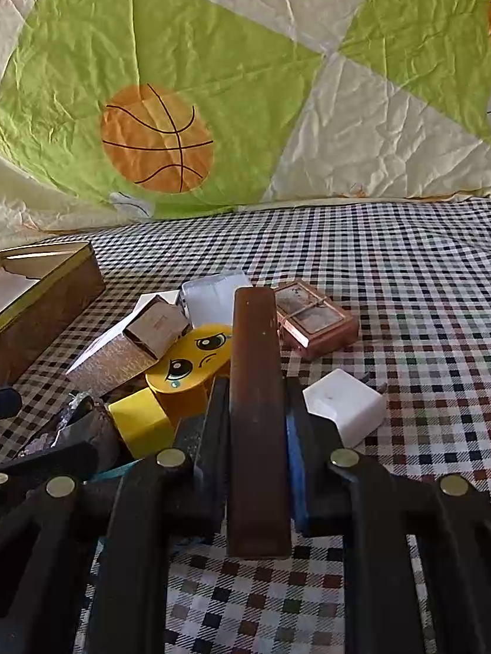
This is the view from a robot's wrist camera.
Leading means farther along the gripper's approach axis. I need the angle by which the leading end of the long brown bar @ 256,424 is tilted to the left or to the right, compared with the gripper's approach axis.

To the left by 2°.

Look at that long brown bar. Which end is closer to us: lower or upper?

The lower end.

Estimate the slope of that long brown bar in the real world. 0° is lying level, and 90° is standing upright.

12°.

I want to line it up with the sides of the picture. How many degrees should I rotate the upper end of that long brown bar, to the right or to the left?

Turn it to the right by 2°.

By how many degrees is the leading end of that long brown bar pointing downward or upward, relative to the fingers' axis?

Upward by 27°.

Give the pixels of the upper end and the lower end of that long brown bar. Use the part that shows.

251,287 and 261,558

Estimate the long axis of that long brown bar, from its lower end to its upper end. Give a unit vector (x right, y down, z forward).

[-0.01, -0.74, 0.68]

